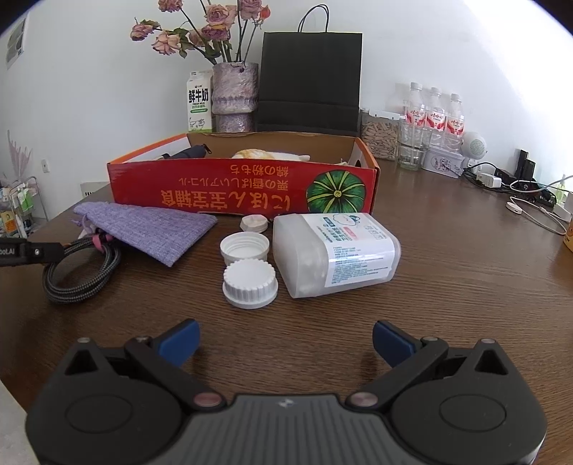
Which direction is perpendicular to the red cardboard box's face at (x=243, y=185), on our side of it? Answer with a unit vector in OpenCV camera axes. x=-0.15, y=0.52, z=-0.84
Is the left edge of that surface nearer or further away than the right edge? Further away.
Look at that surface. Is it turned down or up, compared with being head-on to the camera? Down.
